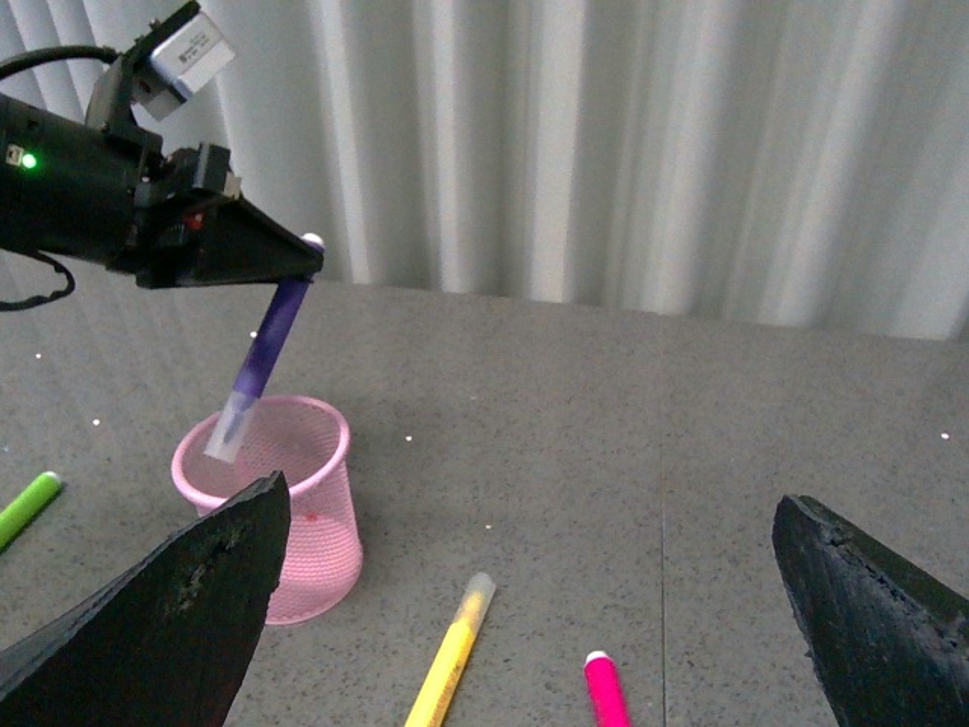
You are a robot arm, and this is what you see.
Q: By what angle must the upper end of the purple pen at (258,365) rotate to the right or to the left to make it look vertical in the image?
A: turn it to the left by 24 degrees
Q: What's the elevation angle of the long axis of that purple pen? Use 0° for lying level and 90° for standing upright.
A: 54 degrees
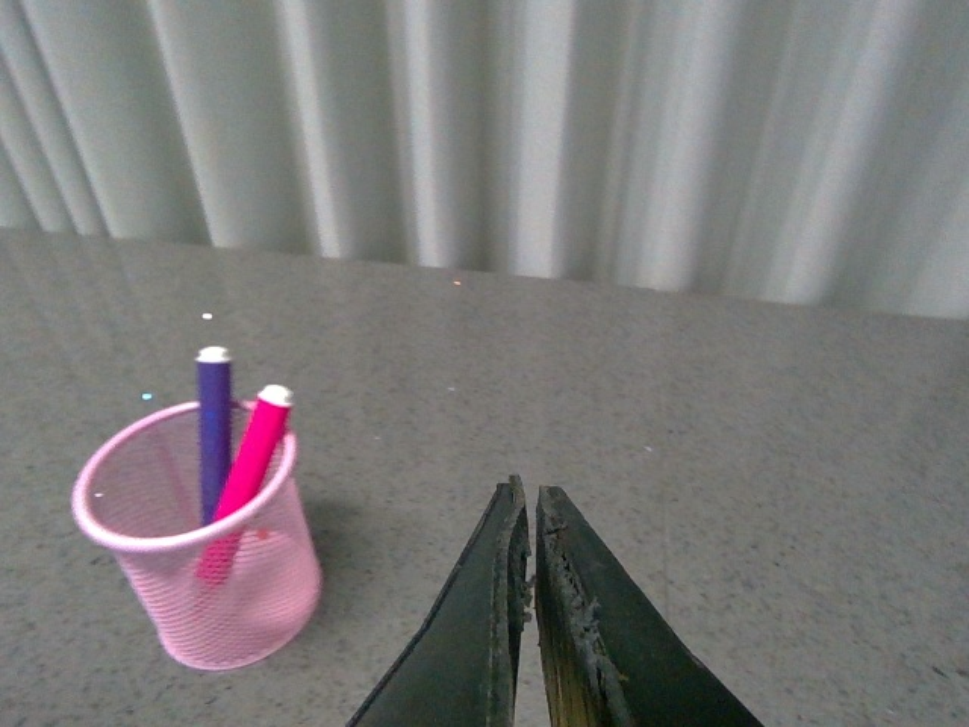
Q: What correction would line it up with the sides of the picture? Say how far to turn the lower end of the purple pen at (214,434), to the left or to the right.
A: turn it to the right by 1 degree
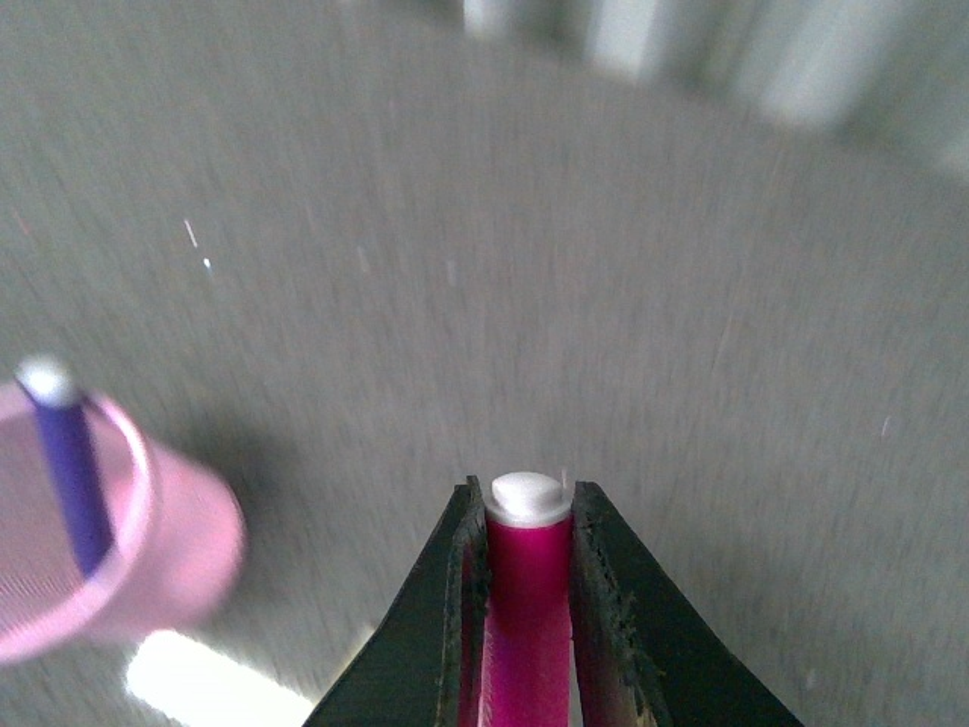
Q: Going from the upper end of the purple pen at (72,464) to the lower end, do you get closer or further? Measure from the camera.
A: further
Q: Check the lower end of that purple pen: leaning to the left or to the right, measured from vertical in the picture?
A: to the right
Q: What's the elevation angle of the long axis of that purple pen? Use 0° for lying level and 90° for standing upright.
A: 40 degrees
